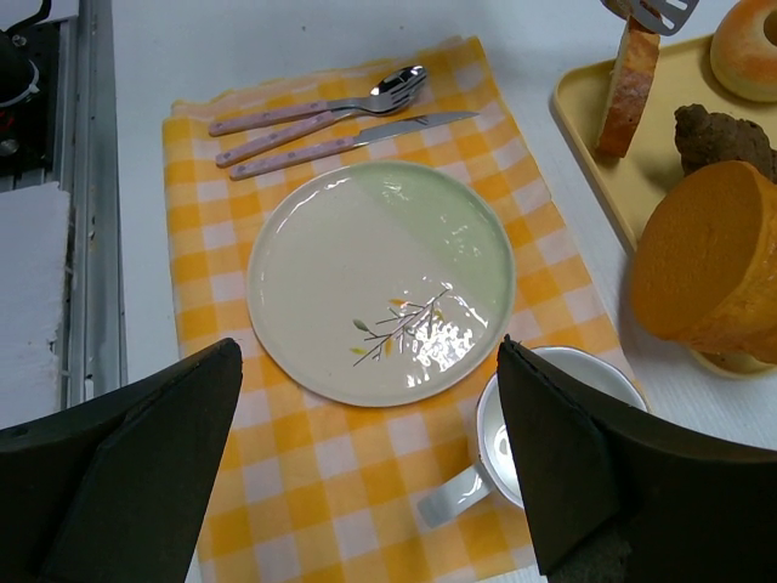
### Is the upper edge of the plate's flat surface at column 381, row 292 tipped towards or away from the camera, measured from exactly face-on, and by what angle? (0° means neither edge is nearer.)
24° away from the camera

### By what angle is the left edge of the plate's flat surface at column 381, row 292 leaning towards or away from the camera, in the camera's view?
4° away from the camera

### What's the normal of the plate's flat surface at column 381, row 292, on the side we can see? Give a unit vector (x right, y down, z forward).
(-0.05, -0.41, -0.91)

